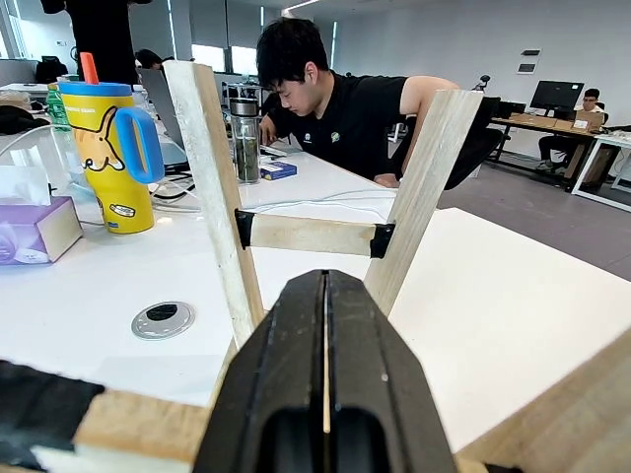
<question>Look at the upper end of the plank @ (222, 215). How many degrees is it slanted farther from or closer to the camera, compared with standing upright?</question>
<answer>farther from the camera by 7 deg</answer>
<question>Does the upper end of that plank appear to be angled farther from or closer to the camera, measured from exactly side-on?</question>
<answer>closer to the camera</answer>
